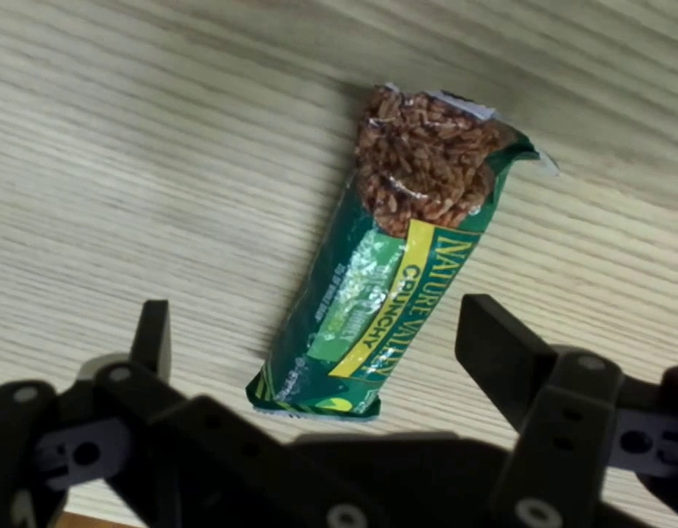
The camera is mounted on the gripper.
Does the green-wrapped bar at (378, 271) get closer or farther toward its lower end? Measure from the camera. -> Farther.
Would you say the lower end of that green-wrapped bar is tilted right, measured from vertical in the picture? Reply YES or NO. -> NO
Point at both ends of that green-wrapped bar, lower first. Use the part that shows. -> (297, 432) and (465, 98)
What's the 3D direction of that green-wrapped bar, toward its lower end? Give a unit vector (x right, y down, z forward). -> [-0.36, 0.82, 0.44]
